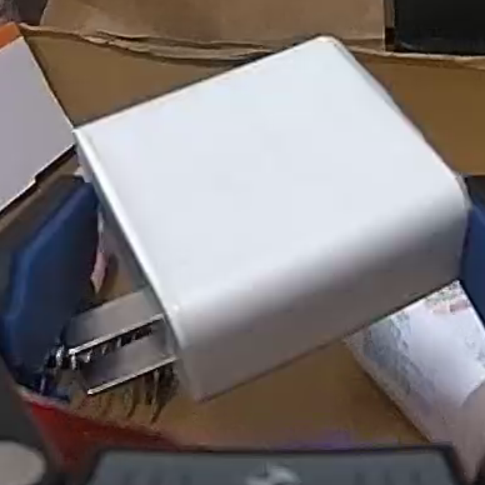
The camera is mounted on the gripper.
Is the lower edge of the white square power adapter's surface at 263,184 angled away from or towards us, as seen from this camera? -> towards us
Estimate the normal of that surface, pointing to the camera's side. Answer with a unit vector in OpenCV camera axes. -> (-0.06, -0.60, -0.80)
